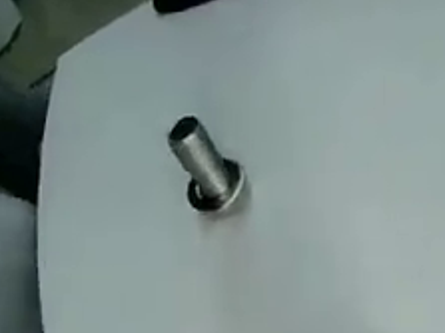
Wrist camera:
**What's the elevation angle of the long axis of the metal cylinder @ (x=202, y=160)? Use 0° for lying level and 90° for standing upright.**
86 deg.

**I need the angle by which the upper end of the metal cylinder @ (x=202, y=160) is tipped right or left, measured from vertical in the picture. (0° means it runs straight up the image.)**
33 deg left.

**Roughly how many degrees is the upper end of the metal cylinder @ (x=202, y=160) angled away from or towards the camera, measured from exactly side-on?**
42 deg towards the camera.

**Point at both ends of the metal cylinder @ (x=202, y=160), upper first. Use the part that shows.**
(x=178, y=122) and (x=227, y=199)

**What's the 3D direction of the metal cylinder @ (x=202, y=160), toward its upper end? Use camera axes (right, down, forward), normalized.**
(-0.39, -0.61, -0.69)

